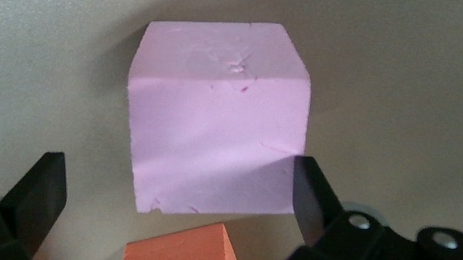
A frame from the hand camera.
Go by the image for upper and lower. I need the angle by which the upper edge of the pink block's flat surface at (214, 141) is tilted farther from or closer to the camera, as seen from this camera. Closer to the camera by 35°
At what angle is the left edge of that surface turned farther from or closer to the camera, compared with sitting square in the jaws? 0°
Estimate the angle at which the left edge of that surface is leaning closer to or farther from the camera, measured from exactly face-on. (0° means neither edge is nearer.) Closer to the camera by 2°
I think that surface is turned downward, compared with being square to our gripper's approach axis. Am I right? Yes
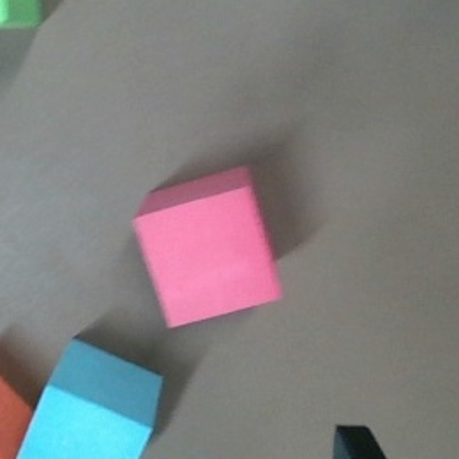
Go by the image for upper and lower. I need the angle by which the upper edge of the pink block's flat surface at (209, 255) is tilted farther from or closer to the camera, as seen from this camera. Closer to the camera by 16°
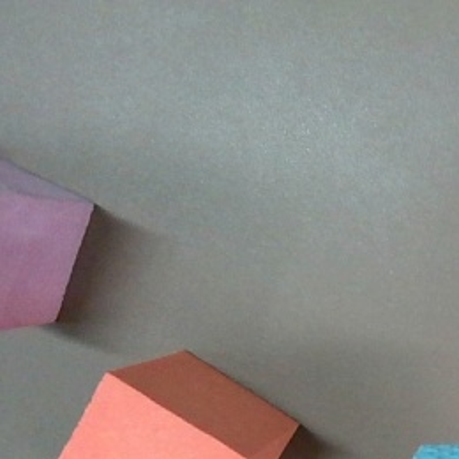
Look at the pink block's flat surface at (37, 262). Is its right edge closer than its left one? No
